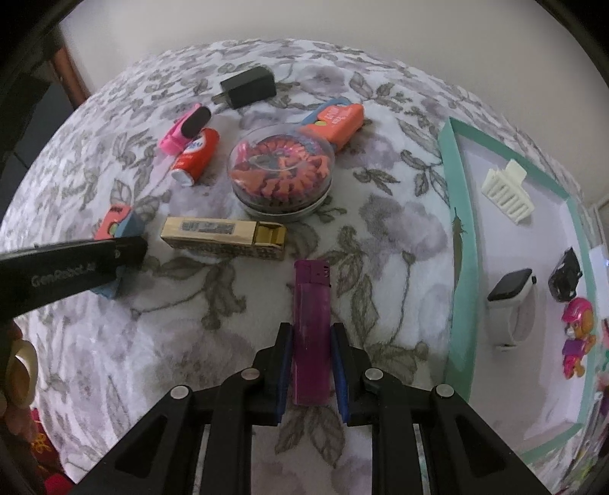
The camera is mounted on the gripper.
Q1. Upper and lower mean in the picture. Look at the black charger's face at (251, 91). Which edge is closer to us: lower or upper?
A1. Upper

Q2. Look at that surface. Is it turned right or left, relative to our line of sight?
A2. Right

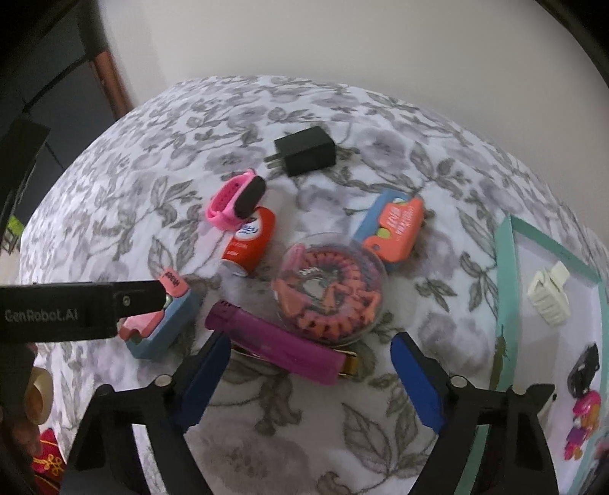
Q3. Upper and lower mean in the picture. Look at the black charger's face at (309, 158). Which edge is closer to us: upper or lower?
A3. Upper

